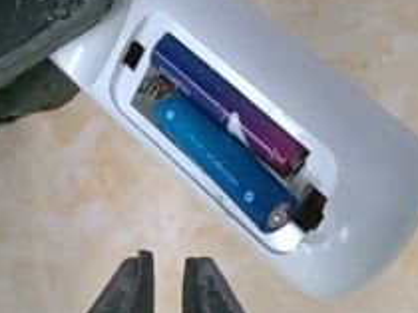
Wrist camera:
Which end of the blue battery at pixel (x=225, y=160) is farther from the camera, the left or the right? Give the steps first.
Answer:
Ends: right (x=289, y=222); left (x=161, y=99)
Axis, left to right (right, down, forward): x=0.66, y=0.64, z=-0.39
Result: left
